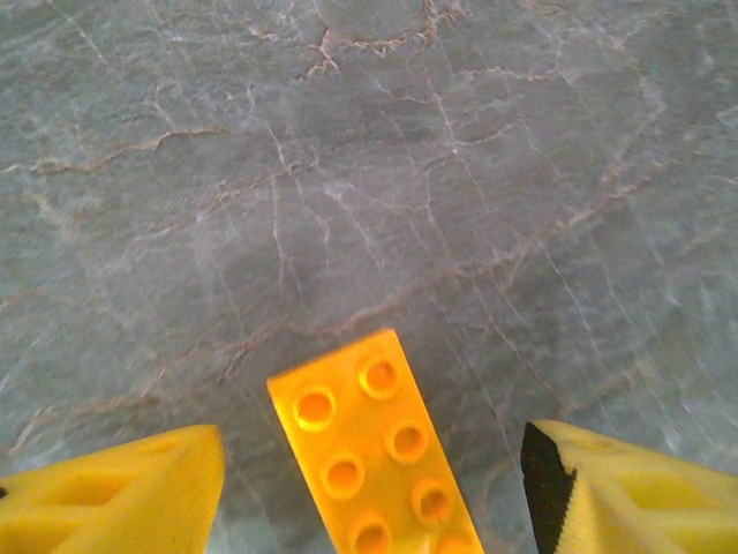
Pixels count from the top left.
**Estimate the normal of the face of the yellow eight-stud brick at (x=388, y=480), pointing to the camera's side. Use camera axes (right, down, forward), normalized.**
[0.26, -0.07, -0.96]

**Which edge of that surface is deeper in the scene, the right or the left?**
Right.

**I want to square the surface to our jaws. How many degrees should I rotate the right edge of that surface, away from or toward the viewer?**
Turn it toward the viewer by 16 deg.

